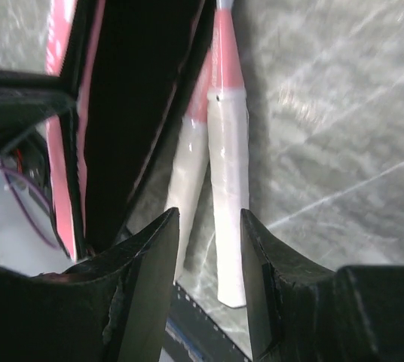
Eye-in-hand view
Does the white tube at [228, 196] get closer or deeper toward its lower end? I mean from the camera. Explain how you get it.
Ends: lower [230, 307]; upper [226, 89]
Axis, upper to lower (right, down, forward): x=0.04, y=0.95, z=0.32
Result: deeper

